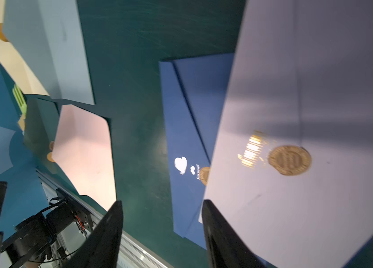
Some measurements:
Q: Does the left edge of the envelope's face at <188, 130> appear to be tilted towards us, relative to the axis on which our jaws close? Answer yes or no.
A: no
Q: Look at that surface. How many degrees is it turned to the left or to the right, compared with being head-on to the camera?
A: 25° left
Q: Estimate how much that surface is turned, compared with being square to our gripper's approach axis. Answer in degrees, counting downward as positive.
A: -4
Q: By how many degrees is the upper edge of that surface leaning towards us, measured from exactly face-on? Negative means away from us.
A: 22
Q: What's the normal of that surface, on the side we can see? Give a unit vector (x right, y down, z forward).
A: [-0.42, 0.35, -0.84]
